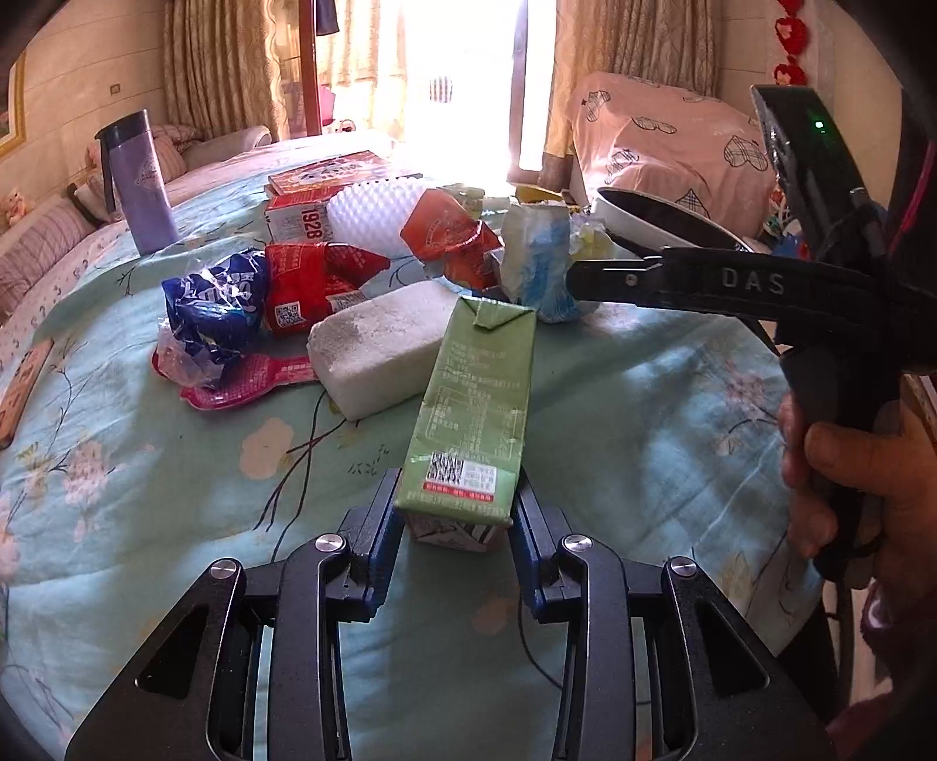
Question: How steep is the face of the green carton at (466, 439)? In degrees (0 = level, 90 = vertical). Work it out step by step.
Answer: Normal (right, down, forward): x=0.10, y=-0.63, z=-0.77
Up: x=0.04, y=-0.68, z=-0.73
Result: 5°.

